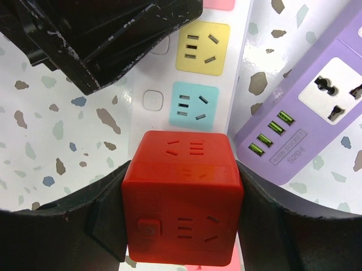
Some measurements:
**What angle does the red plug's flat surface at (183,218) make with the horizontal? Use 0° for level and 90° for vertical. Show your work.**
Normal (right, down, forward): [-0.05, 0.38, -0.92]
Up: [-0.17, 0.28, -0.94]
Result: 9°

